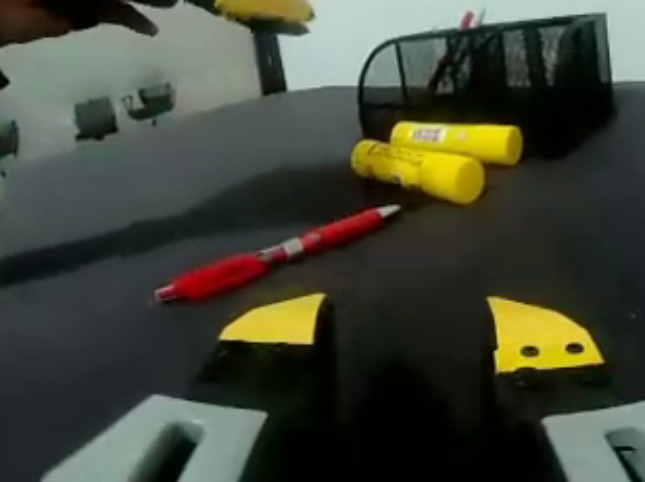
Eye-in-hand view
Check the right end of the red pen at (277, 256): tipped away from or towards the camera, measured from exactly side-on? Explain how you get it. Ends: right (399, 207); left (154, 298)
Axis, left to right (right, down, forward): (0.88, -0.36, 0.32)
Result: away from the camera
